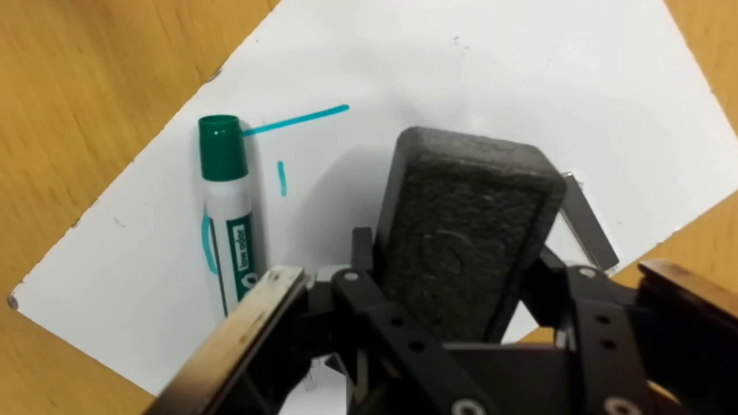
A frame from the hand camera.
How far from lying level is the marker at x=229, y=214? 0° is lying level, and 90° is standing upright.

1°

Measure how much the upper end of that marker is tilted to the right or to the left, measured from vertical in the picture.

7° left

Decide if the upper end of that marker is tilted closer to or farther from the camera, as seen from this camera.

closer

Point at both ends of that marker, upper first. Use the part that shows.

x=217, y=114 and x=241, y=313

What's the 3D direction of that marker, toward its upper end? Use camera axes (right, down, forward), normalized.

x=0.01, y=-0.93, z=-0.36

